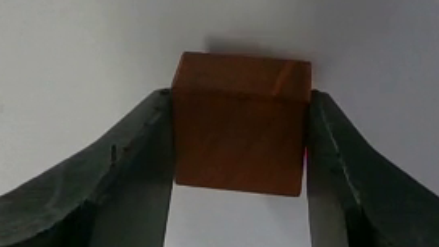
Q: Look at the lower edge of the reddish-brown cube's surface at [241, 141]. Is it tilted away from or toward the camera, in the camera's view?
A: Away from the camera.
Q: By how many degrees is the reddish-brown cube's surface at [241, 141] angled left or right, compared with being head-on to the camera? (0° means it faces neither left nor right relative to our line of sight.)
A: Left by 7 degrees.
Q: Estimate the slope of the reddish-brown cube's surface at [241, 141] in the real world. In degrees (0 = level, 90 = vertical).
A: 7 degrees.
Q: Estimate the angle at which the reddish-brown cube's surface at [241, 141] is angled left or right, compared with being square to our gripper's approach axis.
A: Left by 4 degrees.
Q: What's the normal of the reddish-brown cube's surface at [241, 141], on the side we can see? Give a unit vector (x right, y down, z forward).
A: [-0.13, 0.60, -0.79]
